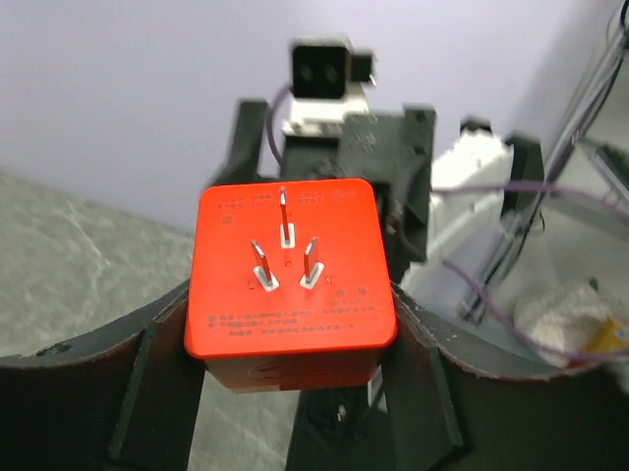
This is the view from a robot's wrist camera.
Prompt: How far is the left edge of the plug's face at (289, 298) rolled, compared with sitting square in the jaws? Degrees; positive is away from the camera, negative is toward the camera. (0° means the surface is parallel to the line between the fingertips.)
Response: 1

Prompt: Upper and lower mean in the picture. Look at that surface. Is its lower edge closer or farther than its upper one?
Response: Closer

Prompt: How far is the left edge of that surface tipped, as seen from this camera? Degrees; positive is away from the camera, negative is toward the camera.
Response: 4

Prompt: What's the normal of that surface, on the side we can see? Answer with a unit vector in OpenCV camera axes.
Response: [-0.01, -0.51, -0.86]

